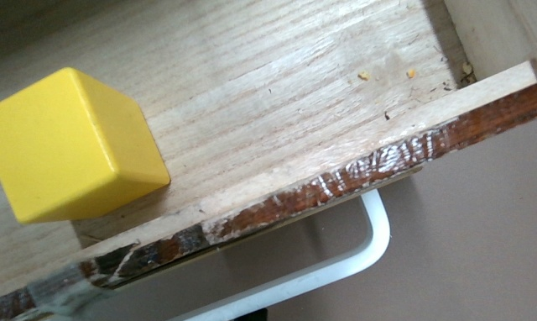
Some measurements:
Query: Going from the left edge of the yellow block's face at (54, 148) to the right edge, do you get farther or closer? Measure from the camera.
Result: Closer
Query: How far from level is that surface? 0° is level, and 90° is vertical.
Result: 2 deg
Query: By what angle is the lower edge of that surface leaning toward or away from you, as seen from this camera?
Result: Toward by 12 deg
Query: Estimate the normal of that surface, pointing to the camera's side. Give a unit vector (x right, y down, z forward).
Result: (-0.11, -0.15, -0.98)
